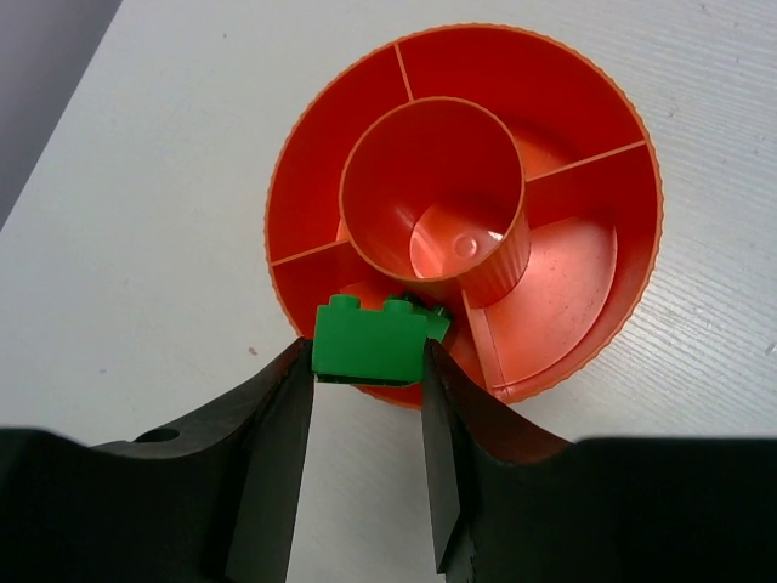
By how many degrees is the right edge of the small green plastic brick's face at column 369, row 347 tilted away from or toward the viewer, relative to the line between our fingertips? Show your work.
Normal (right, down, forward): [0.15, -0.24, -0.96]
Line between the fingertips: [1.00, 0.01, 0.00]
Result: away from the viewer by 9°

